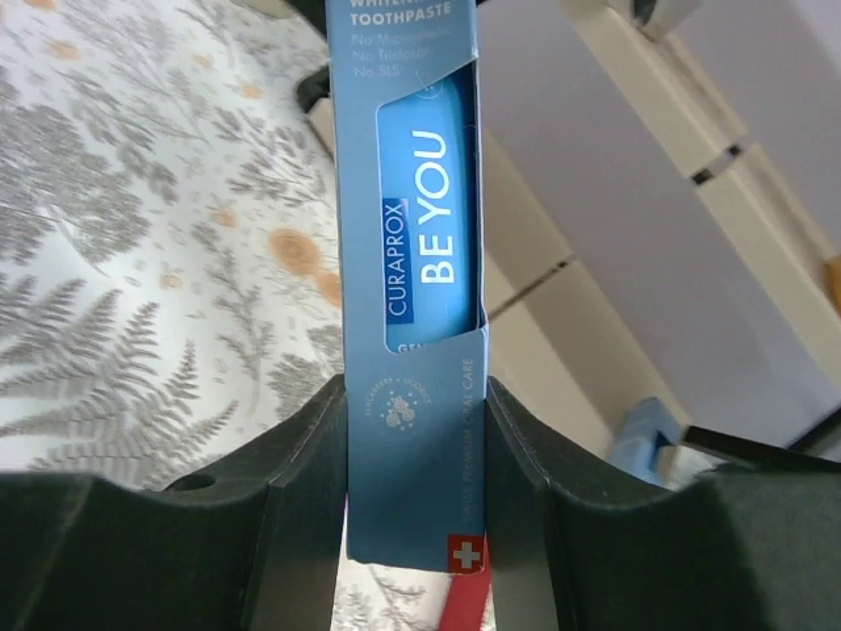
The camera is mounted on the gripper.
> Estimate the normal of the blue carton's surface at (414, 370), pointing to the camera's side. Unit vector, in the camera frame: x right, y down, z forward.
(-0.06, 0.01, -1.00)
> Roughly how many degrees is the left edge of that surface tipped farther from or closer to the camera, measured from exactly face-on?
farther by 4°
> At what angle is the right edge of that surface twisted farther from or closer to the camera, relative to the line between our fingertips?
closer by 3°
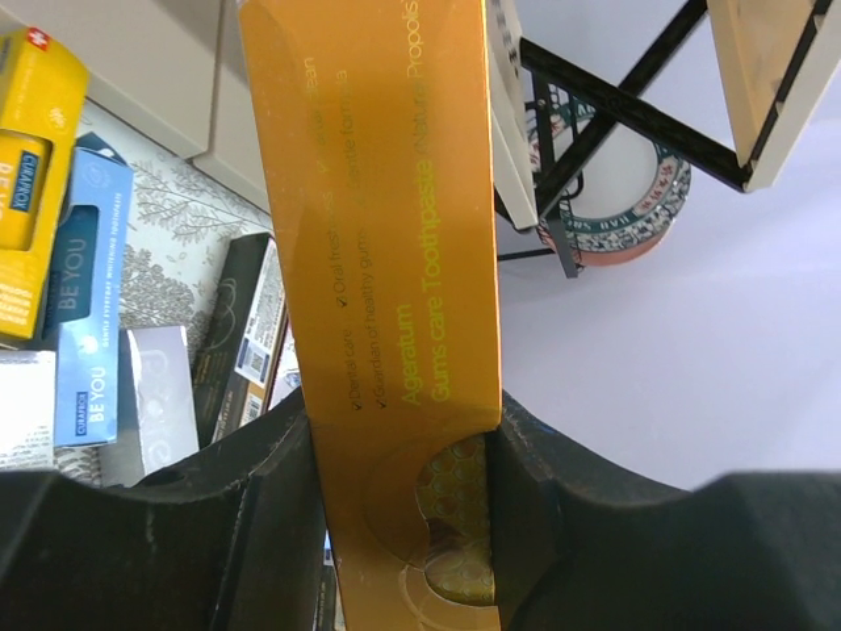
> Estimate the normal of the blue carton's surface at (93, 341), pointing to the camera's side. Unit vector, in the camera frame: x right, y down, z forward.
(0.89, -0.09, -0.44)
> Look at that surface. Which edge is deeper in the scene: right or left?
right
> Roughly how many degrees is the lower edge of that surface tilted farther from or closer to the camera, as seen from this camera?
closer by 4°
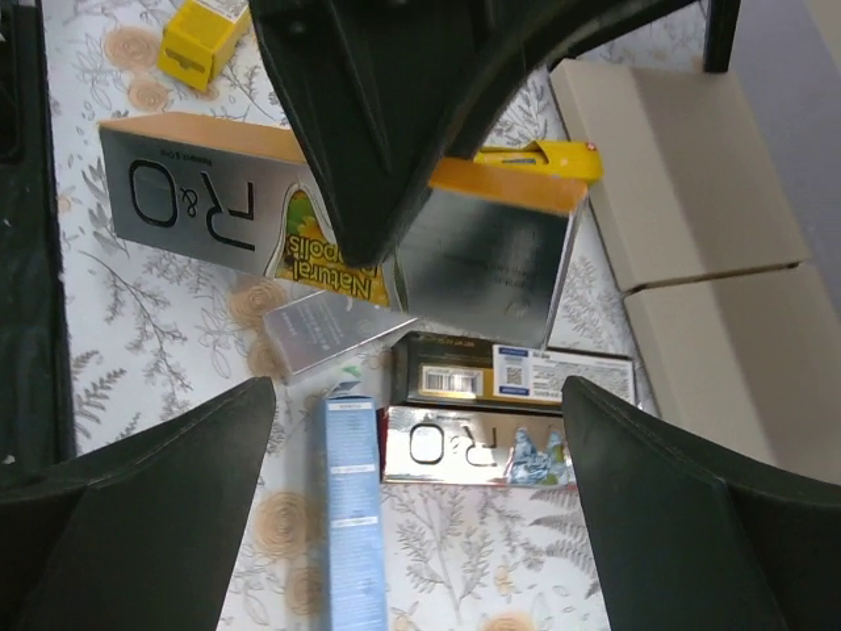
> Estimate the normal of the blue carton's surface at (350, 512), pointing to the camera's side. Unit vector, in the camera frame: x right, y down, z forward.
(0.33, -0.29, -0.90)
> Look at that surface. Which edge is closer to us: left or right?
left
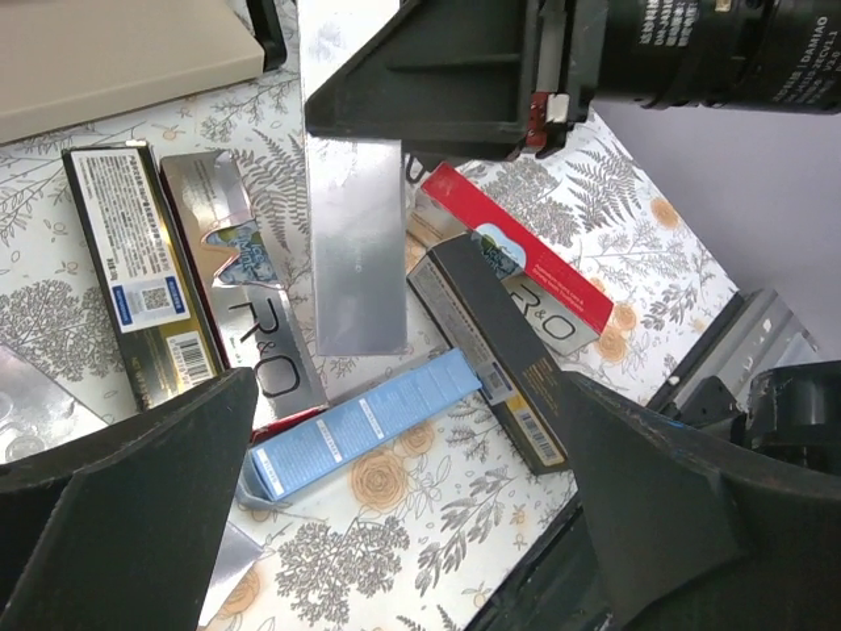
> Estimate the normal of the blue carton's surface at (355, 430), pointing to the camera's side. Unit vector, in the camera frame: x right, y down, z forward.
(0.41, -0.39, -0.83)
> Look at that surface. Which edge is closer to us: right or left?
left
